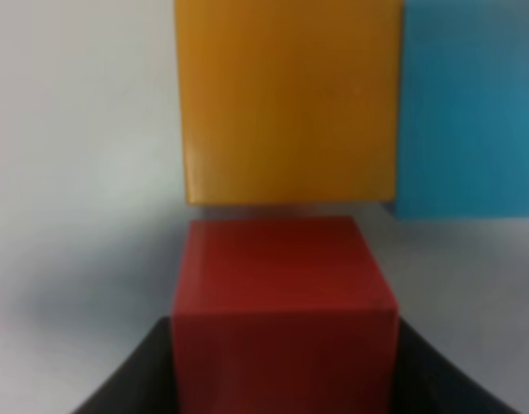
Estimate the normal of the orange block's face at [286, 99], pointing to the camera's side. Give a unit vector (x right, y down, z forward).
x=0.03, y=0.16, z=-0.99
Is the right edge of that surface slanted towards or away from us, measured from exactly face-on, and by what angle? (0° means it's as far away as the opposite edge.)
4° away from us
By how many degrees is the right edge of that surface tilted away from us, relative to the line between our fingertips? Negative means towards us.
0
